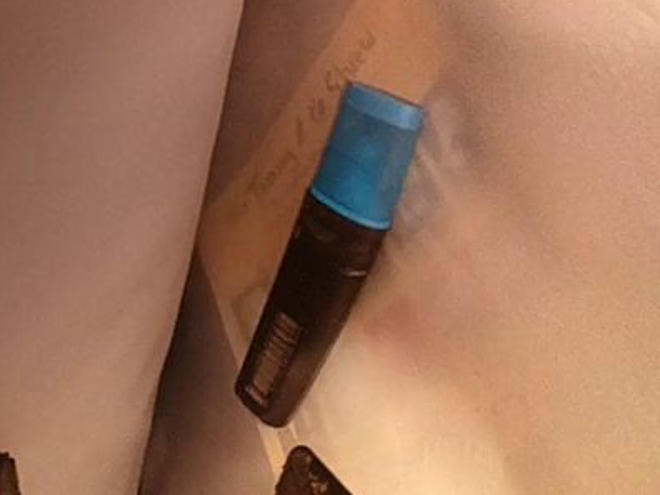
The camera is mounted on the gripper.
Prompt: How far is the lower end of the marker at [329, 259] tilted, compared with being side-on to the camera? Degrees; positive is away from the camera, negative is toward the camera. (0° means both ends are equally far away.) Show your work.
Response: Ends: lower [257, 420]; upper [387, 93]
Axis, upper to lower (right, down, forward): x=-0.35, y=0.89, z=0.30
Result: 20

